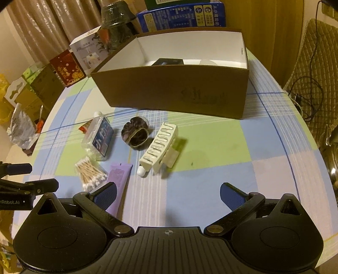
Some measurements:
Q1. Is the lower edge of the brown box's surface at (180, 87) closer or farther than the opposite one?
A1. Farther

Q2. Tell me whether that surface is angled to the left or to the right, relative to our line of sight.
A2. Left

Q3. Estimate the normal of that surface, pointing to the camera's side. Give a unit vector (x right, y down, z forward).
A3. (-0.31, 0.81, -0.49)

